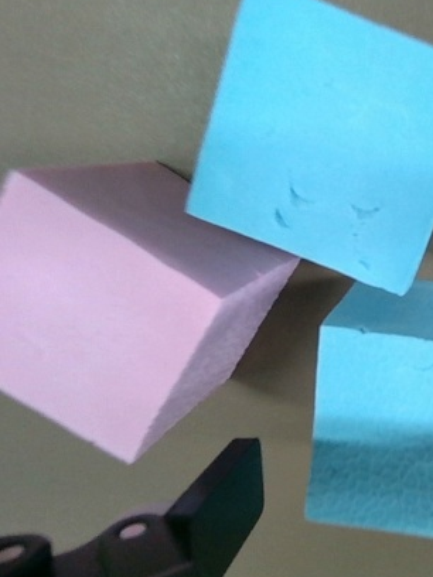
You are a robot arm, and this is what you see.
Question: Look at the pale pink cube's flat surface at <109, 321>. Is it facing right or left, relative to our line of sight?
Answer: Left.

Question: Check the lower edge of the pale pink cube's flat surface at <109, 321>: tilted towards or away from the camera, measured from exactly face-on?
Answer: Away.

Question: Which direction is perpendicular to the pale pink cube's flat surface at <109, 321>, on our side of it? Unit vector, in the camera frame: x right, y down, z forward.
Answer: (-0.42, 0.27, -0.87)

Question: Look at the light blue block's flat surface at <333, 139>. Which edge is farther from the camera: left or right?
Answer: Left.

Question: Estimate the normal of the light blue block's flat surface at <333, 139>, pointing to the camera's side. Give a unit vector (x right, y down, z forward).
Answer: (-0.41, 0.25, -0.87)

